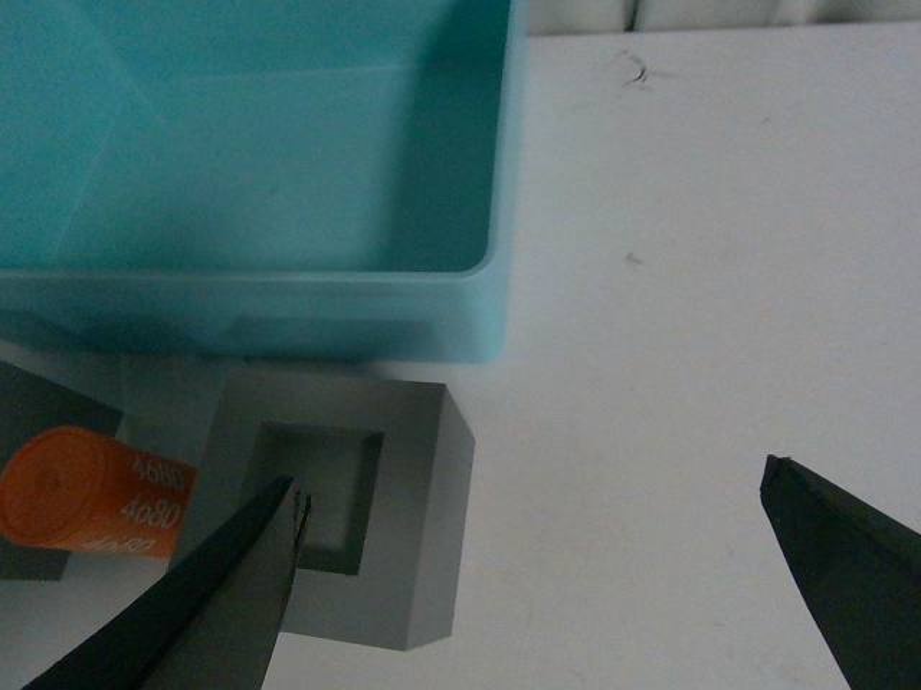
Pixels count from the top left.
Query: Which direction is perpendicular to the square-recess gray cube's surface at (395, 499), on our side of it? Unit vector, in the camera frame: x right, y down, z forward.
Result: x=-0.20, y=-0.43, z=-0.88
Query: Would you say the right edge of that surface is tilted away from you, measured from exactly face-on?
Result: Nope
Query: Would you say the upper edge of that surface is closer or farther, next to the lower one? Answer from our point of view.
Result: Farther
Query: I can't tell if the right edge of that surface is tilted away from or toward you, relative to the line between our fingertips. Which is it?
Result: Toward me
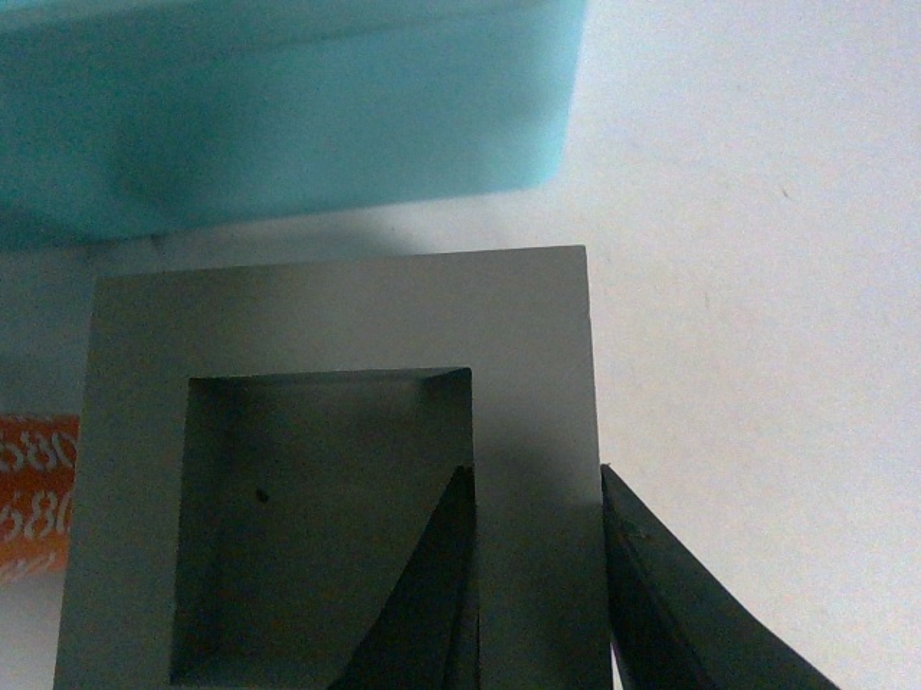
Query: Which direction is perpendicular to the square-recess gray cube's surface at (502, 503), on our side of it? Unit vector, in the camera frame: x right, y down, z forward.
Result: x=-0.12, y=-0.20, z=-0.97
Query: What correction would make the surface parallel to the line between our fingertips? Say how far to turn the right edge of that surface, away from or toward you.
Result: Turn it 8° away from me
